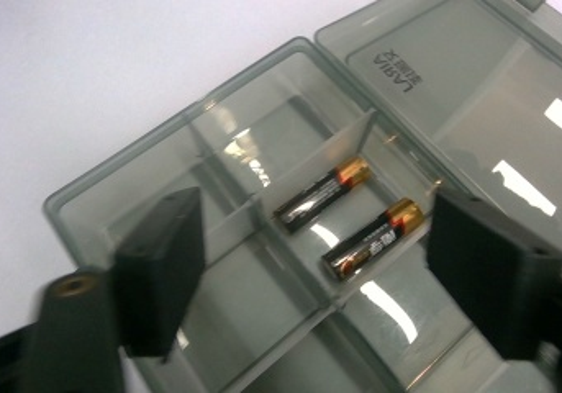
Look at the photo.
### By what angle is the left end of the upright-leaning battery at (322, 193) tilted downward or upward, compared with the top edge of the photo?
37° down

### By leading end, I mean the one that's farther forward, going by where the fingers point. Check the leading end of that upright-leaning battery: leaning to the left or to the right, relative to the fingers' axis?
right

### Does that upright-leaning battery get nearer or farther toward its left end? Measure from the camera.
nearer

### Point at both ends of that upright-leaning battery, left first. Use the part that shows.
(281, 224) and (365, 161)

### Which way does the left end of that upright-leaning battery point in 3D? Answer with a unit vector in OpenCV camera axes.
[-0.80, 0.59, -0.11]

